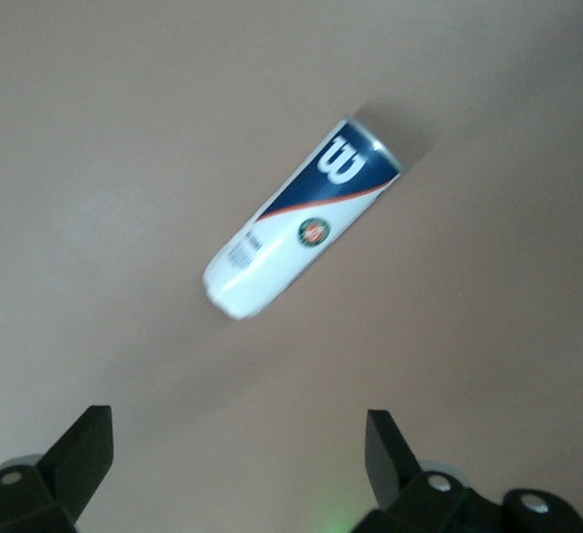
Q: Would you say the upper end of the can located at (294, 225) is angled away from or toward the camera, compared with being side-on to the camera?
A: Toward the camera.
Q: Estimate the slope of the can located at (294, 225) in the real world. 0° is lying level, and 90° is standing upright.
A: 0 degrees.
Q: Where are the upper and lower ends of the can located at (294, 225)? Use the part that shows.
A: (378, 140) and (215, 304)
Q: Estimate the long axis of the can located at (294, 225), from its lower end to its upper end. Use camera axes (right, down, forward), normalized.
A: x=0.69, y=-0.67, z=-0.25
